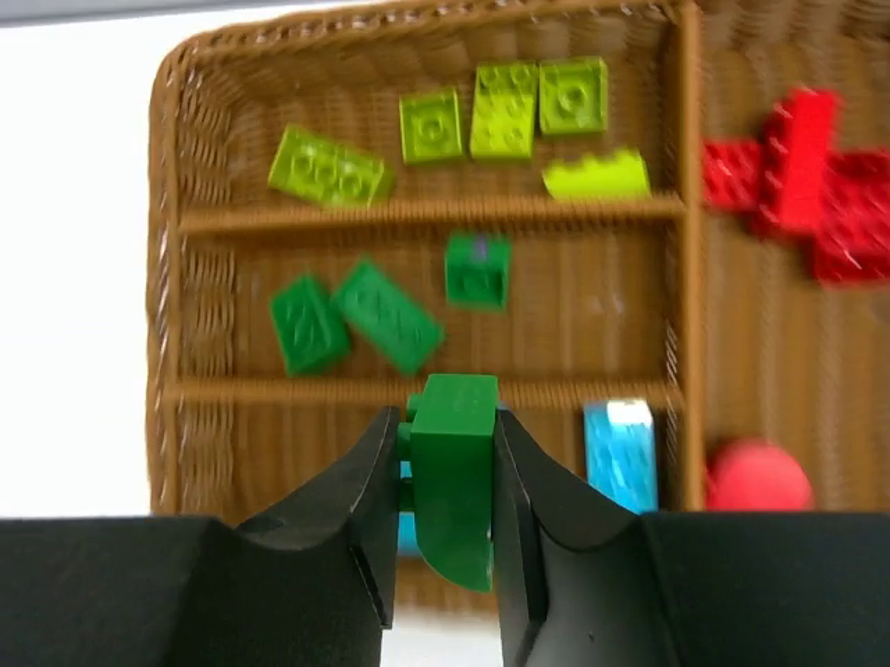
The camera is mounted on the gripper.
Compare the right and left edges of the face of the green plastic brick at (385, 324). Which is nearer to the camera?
right
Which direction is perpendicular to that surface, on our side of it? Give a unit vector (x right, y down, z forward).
x=-0.18, y=-0.12, z=-0.98
